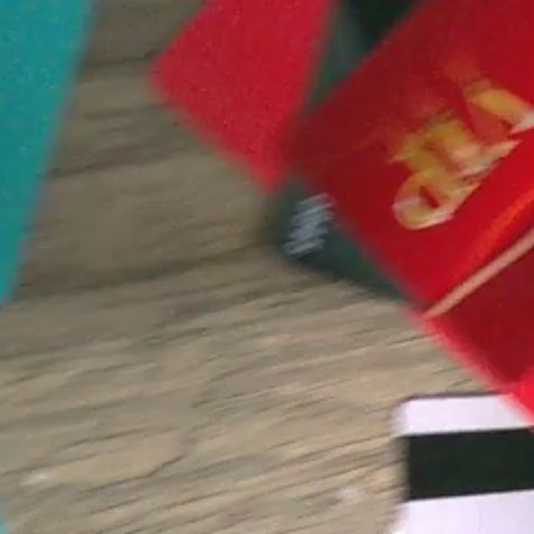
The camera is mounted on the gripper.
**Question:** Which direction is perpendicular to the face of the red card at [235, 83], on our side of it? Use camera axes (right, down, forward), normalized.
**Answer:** (0.03, 0.04, -1.00)

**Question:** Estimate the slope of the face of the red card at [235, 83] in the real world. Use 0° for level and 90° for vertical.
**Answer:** 2 deg

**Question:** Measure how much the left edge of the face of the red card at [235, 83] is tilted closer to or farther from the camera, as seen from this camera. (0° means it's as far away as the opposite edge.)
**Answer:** 1 deg closer

